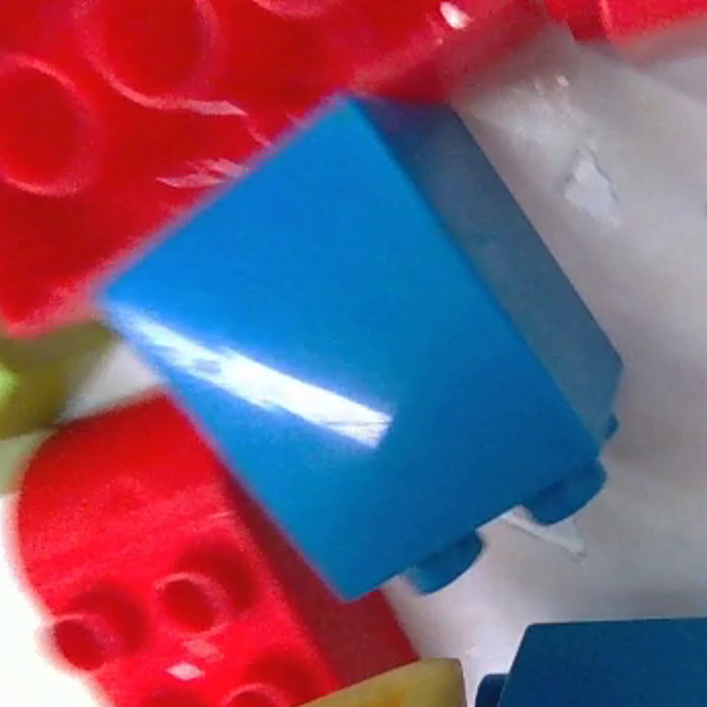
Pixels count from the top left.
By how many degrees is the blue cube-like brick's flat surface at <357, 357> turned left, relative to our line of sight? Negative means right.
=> 22
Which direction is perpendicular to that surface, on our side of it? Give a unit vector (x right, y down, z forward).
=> [-0.36, 0.28, -0.89]
